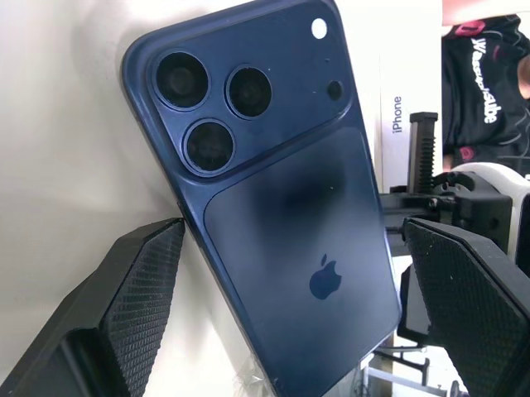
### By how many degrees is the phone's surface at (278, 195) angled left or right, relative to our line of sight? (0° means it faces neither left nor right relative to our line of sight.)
30° right.

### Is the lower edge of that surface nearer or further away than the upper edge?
Further away.

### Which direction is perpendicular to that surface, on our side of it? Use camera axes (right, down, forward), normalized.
x=0.46, y=0.18, z=-0.87

